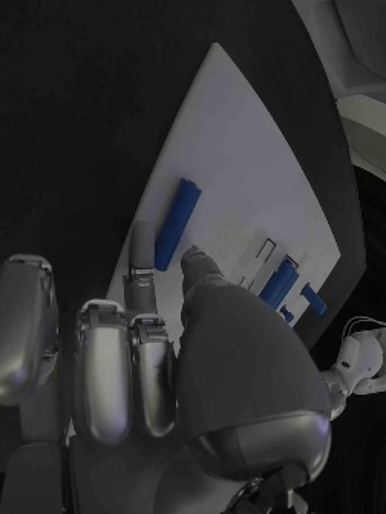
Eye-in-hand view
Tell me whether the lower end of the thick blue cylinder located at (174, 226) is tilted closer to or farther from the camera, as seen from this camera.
farther from the camera
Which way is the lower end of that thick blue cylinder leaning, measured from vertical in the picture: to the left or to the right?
to the left
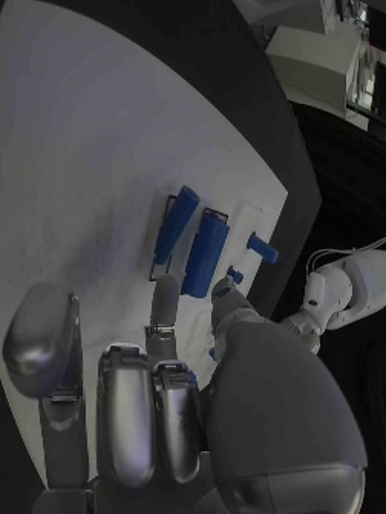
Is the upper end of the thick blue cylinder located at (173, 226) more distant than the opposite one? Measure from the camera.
no
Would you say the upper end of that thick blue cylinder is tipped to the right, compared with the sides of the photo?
yes
